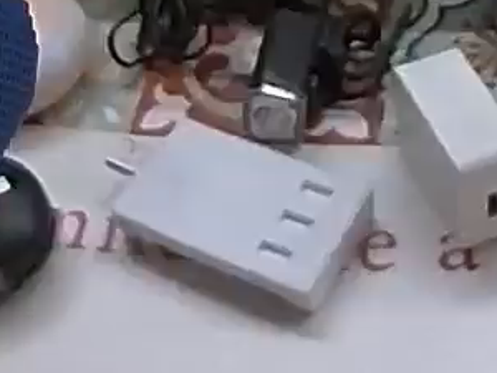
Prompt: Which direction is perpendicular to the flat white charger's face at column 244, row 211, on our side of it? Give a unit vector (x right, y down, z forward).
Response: (-0.15, -0.61, -0.78)

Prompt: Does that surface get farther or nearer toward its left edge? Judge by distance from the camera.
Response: Farther.

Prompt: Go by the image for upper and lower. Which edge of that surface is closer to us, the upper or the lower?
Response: Lower.

